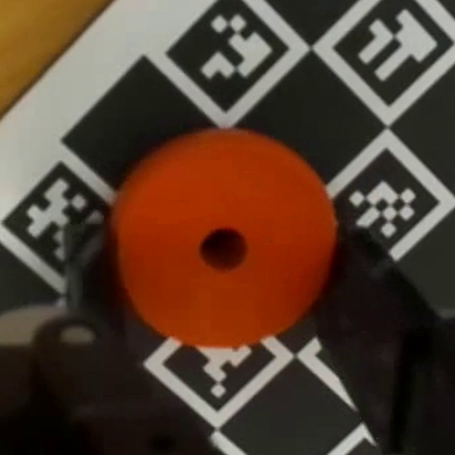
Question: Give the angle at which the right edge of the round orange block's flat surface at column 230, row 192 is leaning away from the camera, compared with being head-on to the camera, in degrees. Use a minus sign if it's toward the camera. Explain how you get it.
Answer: Normal (right, down, forward): [0.10, 0.25, -0.96]
Result: 6

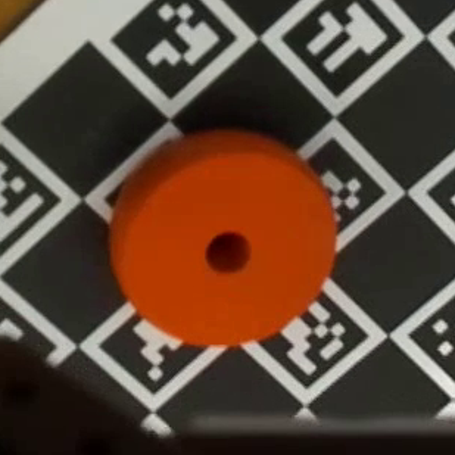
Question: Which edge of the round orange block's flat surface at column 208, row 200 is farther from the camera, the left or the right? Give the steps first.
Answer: Normal (right, down, forward): [0.22, 0.43, -0.88]
Result: Right

